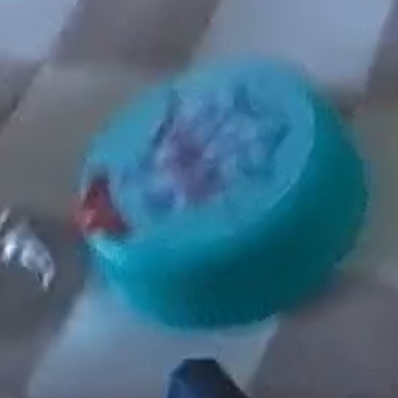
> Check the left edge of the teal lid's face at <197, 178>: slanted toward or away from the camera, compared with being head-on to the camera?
away
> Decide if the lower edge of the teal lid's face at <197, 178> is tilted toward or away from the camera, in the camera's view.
toward
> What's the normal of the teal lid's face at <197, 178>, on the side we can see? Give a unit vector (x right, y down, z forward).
x=-0.36, y=-0.63, z=-0.69
